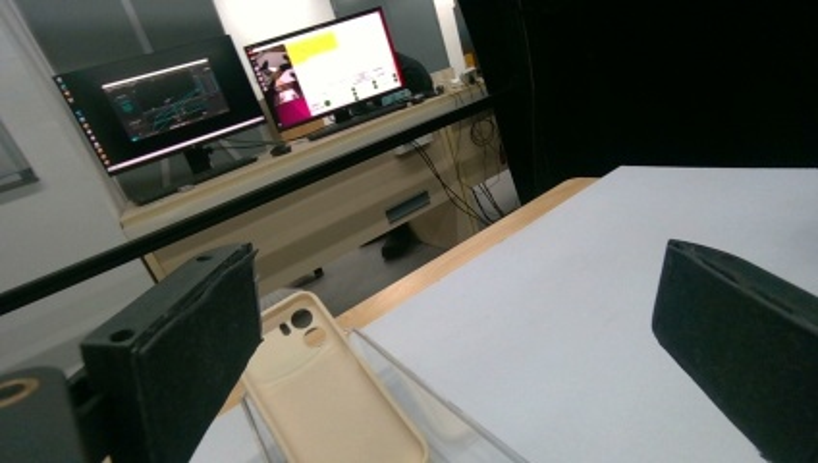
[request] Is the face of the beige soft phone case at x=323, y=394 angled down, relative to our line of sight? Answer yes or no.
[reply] no
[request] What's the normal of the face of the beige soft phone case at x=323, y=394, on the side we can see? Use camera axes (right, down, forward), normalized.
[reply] [0.01, -0.65, -0.76]
